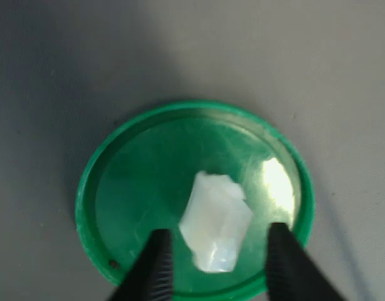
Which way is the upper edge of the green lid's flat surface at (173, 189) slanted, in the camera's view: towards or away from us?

towards

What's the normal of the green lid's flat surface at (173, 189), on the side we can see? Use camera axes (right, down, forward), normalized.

x=0.03, y=0.39, z=-0.92

